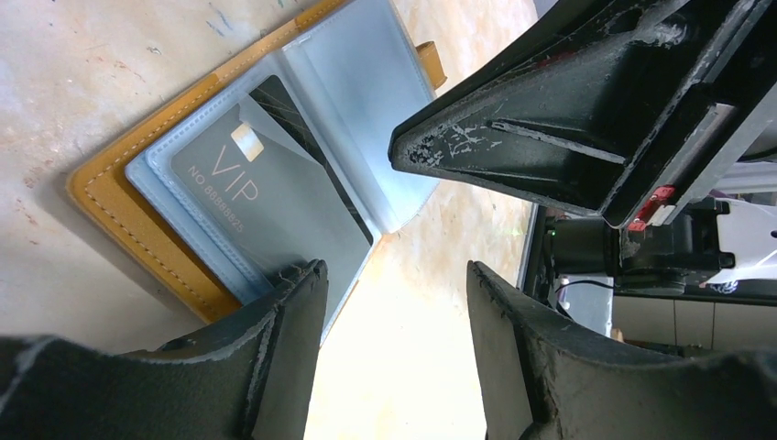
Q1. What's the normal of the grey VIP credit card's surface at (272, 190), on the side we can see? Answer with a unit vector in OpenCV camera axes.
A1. [0.82, -0.05, -0.57]

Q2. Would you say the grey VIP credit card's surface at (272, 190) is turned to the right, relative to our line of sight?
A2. yes

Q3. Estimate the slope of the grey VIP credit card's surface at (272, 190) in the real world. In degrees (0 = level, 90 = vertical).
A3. 1°

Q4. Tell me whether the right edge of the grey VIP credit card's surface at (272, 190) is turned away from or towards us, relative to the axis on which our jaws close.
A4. away

